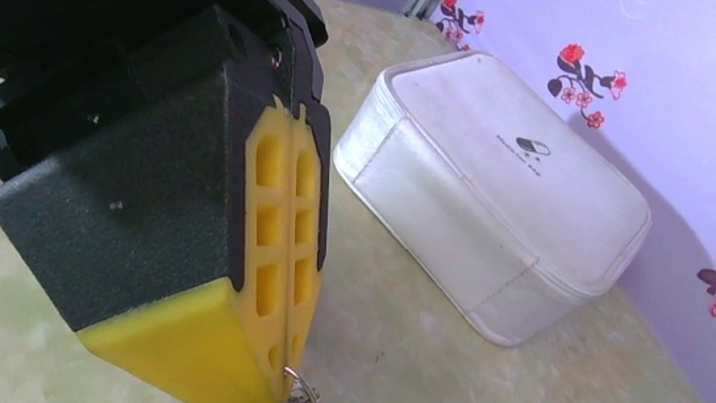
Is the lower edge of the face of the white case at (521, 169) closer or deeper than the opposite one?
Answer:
Closer
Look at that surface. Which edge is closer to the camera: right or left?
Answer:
The left edge
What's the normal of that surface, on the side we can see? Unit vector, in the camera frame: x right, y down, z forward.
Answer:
[0.45, -0.61, -0.65]
